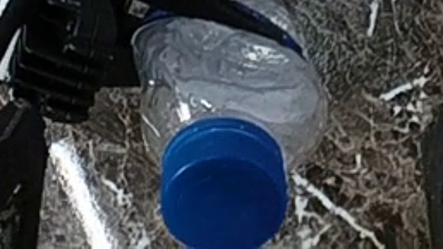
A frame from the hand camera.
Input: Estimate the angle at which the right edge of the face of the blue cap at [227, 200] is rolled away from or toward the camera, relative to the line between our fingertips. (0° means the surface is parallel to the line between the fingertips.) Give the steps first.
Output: Normal (right, down, forward): x=0.01, y=0.34, z=-0.94
Line between the fingertips: x=1.00, y=0.00, z=-0.03
Result: 2 deg away.
